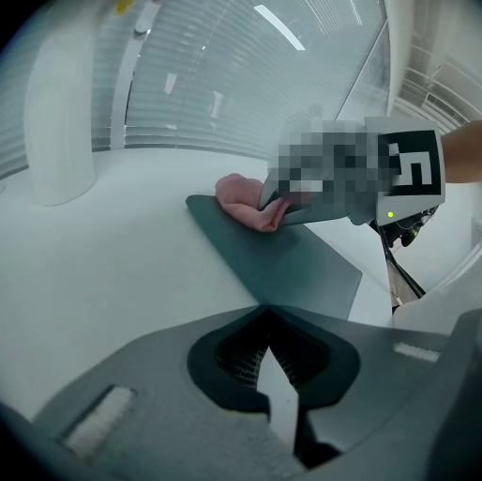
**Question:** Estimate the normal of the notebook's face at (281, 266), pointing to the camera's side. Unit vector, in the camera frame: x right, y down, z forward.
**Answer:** (0.30, -0.65, -0.70)

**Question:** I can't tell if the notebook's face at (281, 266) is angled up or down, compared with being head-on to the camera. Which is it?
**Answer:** Up.

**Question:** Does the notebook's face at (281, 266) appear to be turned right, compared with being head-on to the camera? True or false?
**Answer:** True.

